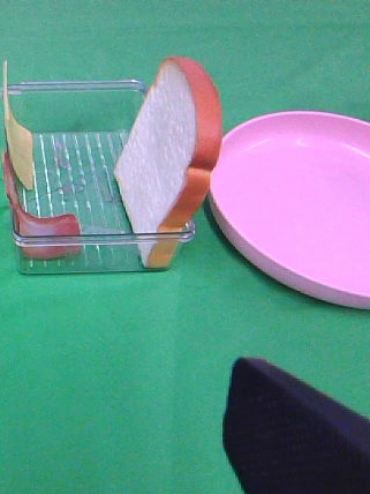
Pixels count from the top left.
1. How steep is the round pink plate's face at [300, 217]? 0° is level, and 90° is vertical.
2°
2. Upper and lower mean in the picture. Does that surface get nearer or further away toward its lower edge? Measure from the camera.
Nearer
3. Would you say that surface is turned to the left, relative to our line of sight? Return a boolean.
False
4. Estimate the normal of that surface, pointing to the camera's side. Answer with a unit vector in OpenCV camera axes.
(0.26, -0.62, -0.74)
